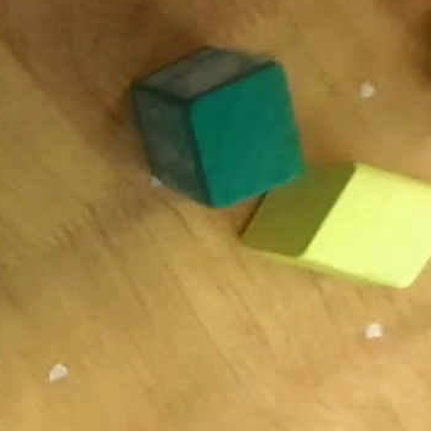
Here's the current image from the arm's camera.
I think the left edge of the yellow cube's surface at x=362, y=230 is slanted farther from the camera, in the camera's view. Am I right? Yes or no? No.
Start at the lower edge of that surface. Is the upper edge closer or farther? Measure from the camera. Closer.
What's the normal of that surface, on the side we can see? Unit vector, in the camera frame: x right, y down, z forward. x=0.43, y=0.34, z=-0.84
